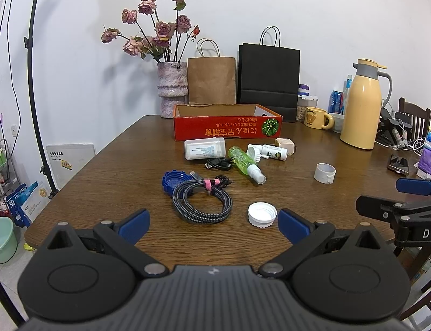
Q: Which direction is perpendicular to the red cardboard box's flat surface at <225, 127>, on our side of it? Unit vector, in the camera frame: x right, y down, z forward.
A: [0.17, 0.49, -0.85]
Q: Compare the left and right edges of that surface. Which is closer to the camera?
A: Left
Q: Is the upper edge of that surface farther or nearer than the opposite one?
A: Nearer
